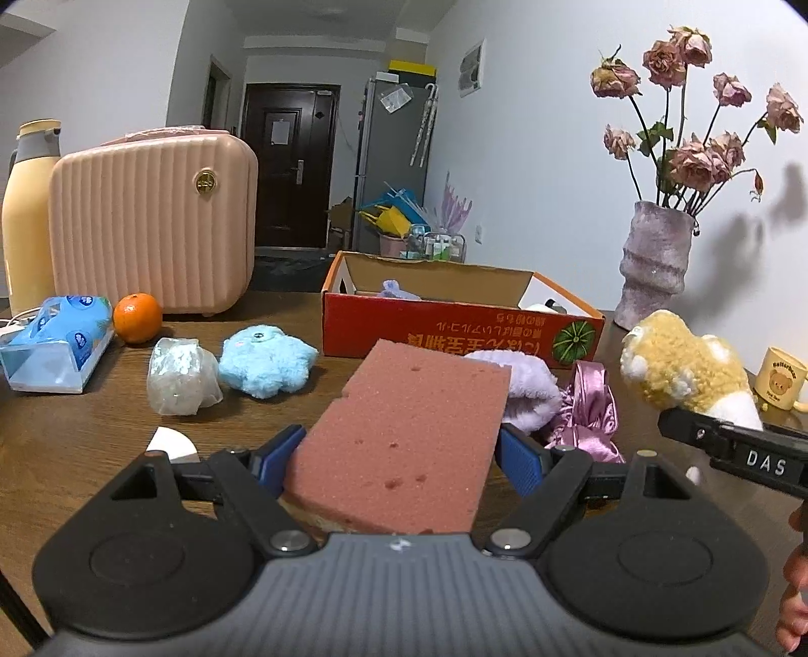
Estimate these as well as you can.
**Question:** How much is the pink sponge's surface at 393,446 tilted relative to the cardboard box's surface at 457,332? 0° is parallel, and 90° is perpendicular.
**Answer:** 83°

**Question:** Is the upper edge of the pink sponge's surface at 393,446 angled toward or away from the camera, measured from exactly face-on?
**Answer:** Away

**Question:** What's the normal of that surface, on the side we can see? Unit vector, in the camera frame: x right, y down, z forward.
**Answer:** (0.00, -0.84, -0.54)

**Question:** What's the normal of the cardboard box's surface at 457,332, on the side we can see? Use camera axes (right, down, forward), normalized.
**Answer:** (0.09, 0.42, -0.90)

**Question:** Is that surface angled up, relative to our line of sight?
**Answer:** No

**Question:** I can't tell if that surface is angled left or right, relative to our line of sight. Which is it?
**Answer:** Right

